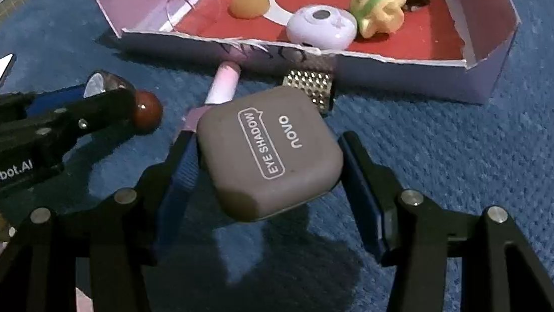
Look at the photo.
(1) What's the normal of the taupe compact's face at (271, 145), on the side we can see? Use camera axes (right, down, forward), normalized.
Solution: [0.01, -0.40, -0.92]
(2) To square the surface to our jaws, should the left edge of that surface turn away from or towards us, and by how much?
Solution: Turn it towards us by 1°
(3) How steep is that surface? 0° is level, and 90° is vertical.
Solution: 10°
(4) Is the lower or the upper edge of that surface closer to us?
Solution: Lower
